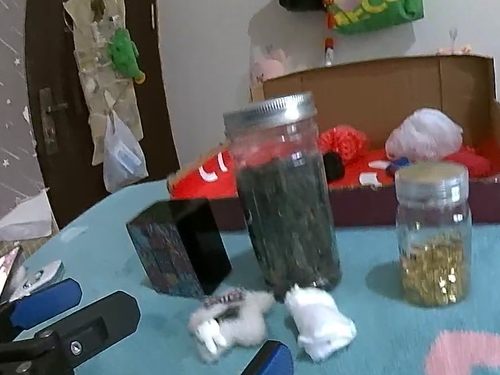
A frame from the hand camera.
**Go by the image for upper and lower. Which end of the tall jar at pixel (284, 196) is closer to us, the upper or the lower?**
Upper.

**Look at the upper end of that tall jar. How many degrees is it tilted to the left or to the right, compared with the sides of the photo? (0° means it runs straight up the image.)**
Left by 8°.

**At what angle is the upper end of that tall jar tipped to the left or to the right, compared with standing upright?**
Right by 5°.

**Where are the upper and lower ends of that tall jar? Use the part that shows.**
(274, 97) and (301, 295)

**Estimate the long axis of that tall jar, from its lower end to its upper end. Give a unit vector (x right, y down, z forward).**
x=-0.17, y=-0.95, z=-0.26

